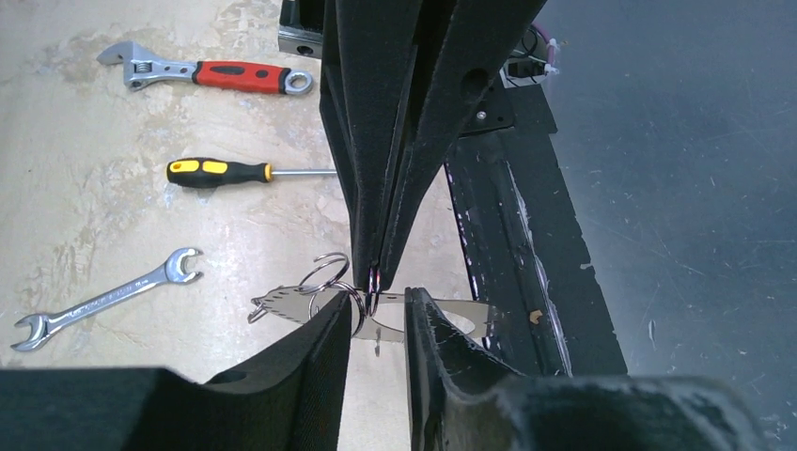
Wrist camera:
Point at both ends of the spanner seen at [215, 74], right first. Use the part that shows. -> [312, 83] and [97, 62]
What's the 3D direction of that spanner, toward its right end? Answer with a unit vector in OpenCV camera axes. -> x=0.99, y=0.13, z=-0.10
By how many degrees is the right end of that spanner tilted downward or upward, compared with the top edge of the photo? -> 6 degrees down
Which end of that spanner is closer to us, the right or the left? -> right
